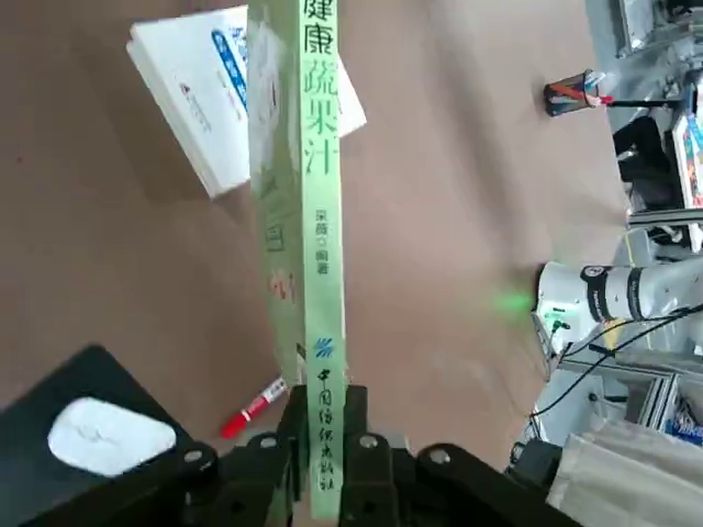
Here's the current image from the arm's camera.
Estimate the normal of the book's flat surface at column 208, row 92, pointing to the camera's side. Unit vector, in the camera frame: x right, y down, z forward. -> x=0.61, y=-0.04, z=-0.79
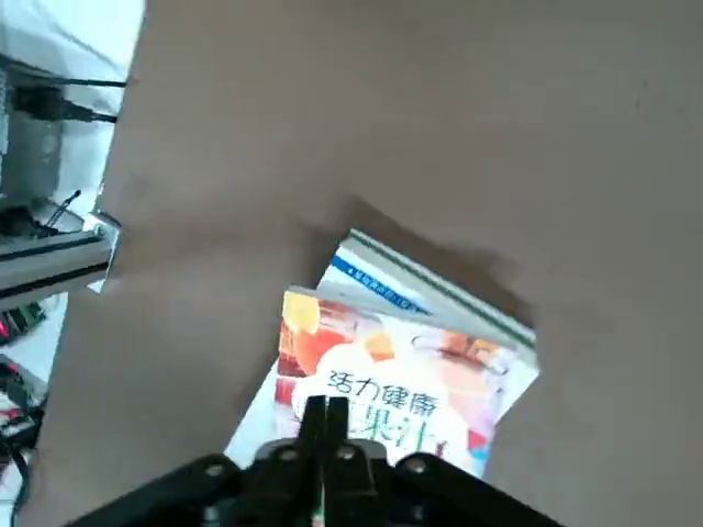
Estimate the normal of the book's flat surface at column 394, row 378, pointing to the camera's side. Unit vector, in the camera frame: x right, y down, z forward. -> x=-0.27, y=0.22, z=-0.94
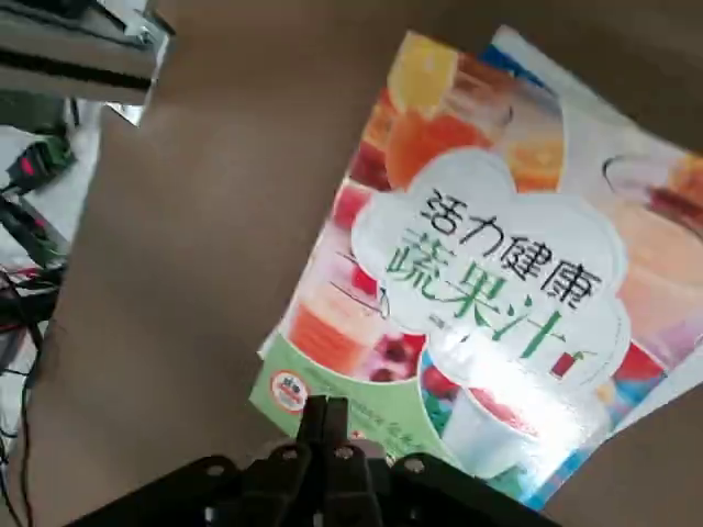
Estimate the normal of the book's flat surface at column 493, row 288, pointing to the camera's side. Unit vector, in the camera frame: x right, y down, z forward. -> x=-0.42, y=0.20, z=-0.89
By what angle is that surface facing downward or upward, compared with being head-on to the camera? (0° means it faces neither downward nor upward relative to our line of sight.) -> Downward by 15 degrees
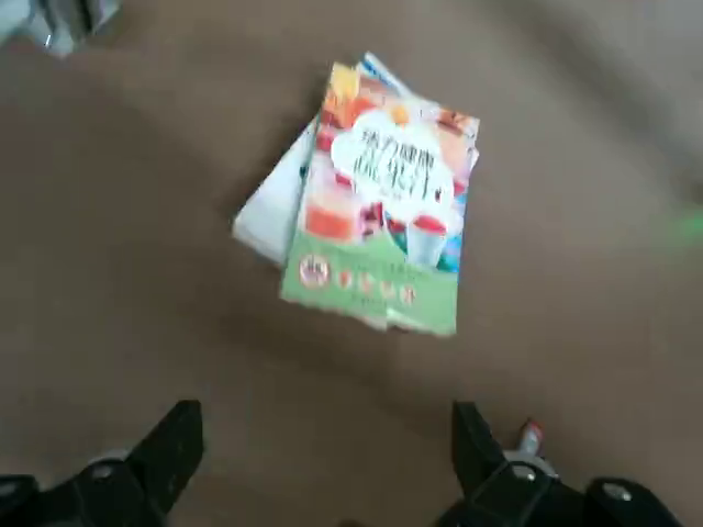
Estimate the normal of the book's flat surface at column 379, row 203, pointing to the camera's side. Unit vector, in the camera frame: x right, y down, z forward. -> x=0.30, y=-0.20, z=-0.93
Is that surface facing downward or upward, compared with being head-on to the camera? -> Upward
